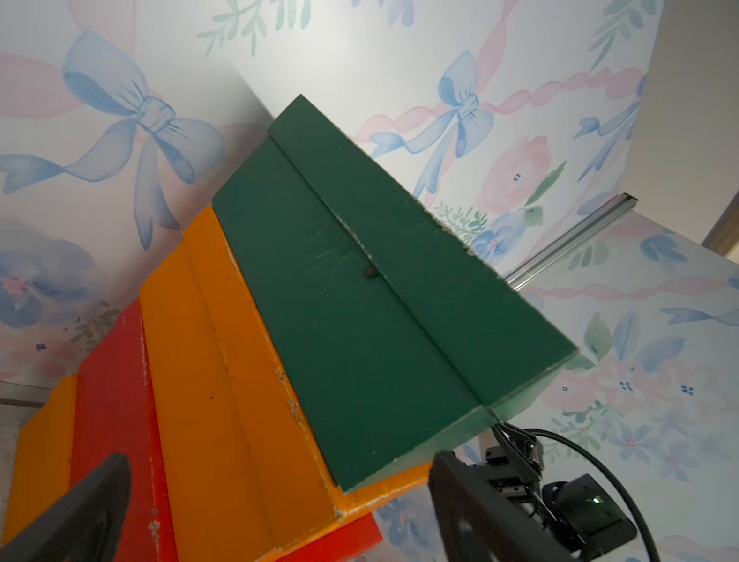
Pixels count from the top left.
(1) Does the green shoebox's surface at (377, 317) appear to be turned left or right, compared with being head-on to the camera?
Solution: left
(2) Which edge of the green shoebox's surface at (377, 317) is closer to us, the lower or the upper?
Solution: lower
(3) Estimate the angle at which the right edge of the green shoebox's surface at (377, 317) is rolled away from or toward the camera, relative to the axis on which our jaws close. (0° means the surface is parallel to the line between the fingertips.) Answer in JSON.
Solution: {"direction": "toward", "degrees": 36}
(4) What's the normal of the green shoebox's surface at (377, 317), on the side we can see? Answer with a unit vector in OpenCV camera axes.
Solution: (-0.37, -0.32, -0.87)
